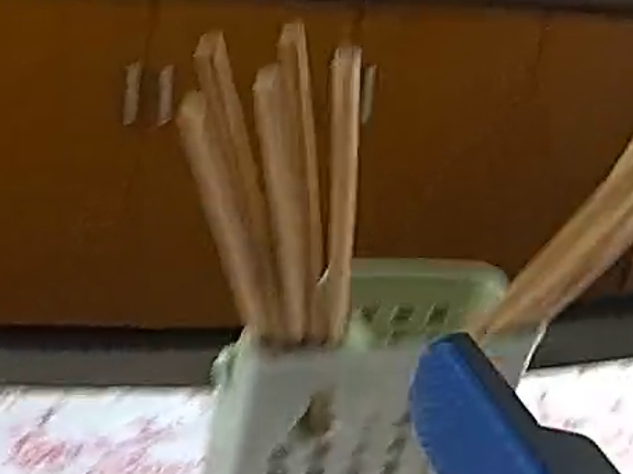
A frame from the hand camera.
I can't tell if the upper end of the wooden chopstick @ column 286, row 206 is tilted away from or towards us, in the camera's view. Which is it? Towards us
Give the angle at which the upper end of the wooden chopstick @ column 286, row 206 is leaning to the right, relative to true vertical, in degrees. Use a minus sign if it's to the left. -12
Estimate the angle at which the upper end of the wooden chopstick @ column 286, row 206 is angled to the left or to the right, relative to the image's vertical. 6 degrees to the left
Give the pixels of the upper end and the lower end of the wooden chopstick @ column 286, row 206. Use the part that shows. column 269, row 66 and column 299, row 345
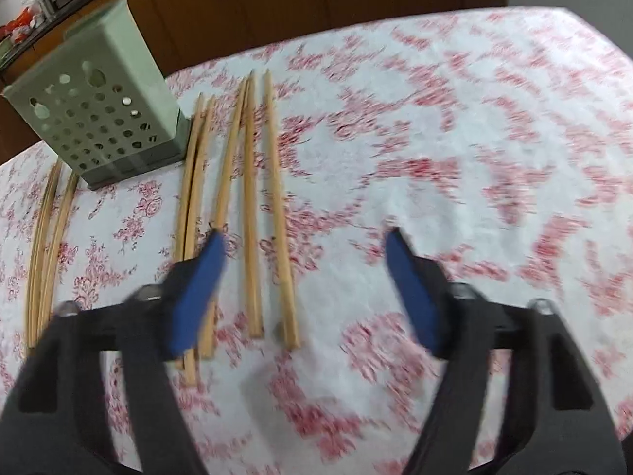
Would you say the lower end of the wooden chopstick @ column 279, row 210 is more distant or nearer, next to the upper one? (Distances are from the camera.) Nearer
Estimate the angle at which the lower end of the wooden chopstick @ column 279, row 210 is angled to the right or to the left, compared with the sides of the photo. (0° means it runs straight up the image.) 5 degrees to the right
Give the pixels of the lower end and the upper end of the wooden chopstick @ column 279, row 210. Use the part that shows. column 294, row 348 and column 268, row 70
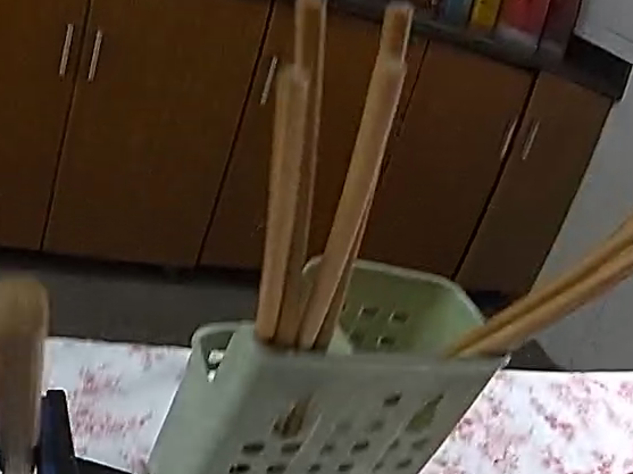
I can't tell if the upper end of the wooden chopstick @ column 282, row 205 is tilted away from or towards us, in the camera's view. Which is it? Towards us
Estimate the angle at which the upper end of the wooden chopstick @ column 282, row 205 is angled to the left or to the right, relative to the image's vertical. 7 degrees to the right
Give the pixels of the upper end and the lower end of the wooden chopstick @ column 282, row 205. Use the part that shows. column 295, row 67 and column 262, row 343
